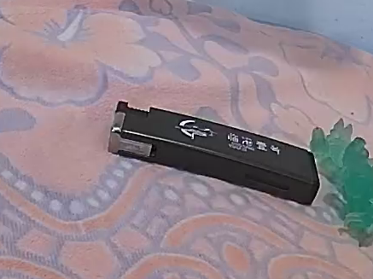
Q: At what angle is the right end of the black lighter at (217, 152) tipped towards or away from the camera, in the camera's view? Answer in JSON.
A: {"direction": "away", "degrees": 6}
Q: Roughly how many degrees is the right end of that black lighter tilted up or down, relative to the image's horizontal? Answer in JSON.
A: {"direction": "down", "degrees": 16}
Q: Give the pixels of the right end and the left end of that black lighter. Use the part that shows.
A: (320, 184) and (112, 126)
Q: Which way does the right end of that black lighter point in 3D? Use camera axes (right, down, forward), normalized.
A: x=0.97, y=0.23, z=0.05
